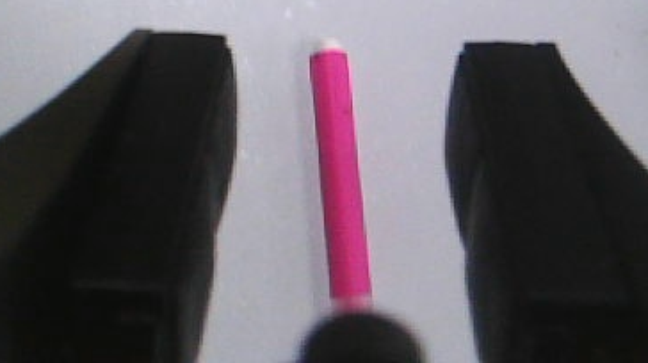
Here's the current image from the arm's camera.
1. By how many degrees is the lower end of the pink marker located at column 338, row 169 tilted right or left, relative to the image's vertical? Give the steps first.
Ends: lower column 351, row 309; upper column 327, row 41
Result: 5° right
